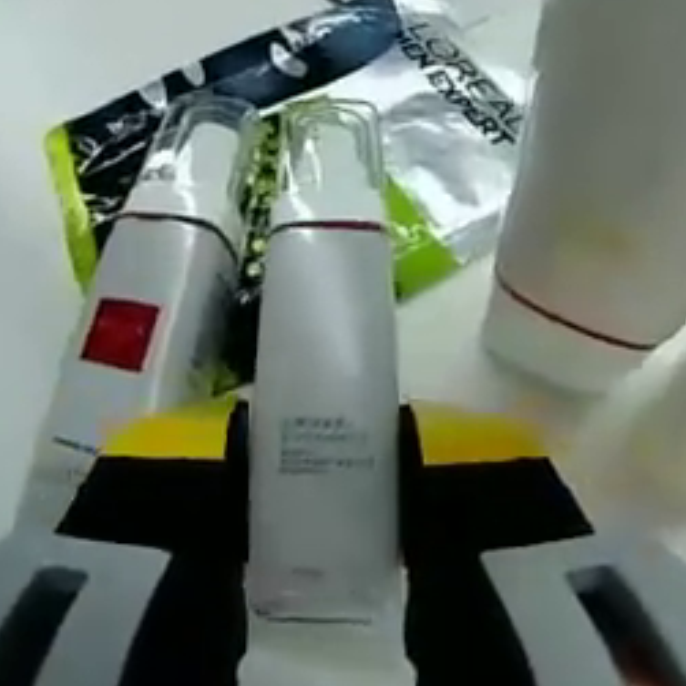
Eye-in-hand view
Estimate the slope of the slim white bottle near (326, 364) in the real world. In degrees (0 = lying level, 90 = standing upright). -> 4 degrees
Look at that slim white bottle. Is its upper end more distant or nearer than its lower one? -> more distant
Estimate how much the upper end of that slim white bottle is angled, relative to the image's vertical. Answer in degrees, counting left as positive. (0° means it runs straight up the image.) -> -1
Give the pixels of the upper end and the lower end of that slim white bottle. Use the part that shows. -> (329, 99) and (322, 624)
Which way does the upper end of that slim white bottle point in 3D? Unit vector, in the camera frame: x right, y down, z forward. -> [-0.01, -0.89, 0.46]
